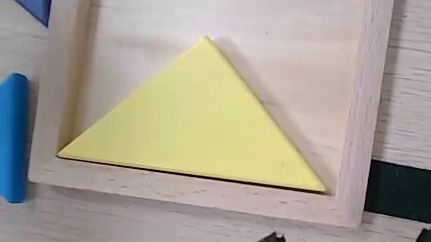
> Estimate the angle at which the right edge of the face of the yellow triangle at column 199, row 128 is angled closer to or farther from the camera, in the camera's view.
18° closer to the camera.
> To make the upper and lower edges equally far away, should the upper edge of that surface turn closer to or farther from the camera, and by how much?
Turn it 6° closer to the camera.
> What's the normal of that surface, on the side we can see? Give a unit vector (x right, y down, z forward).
x=-0.27, y=-0.12, z=-0.96
